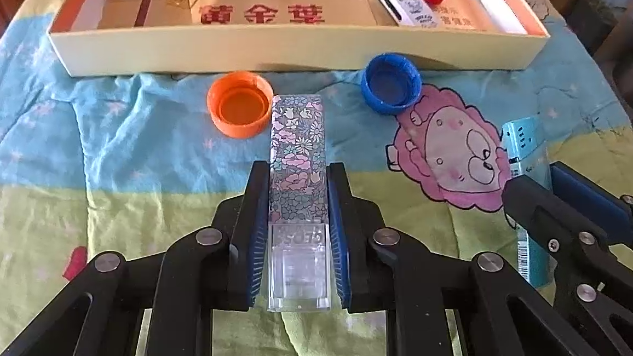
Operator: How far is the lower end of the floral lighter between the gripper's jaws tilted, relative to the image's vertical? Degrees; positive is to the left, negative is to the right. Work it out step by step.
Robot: Ends: lower (300, 311); upper (297, 95)
Result: -1
